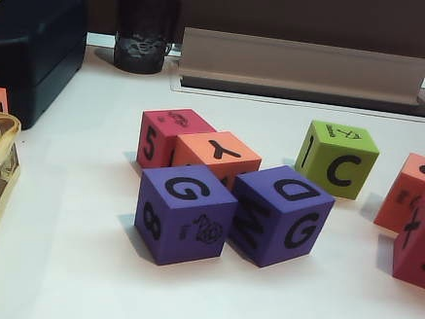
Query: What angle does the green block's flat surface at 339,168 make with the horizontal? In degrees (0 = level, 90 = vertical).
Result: 89 deg
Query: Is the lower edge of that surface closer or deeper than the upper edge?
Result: deeper
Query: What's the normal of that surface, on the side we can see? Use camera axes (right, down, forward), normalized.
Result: [-0.02, 0.44, -0.90]
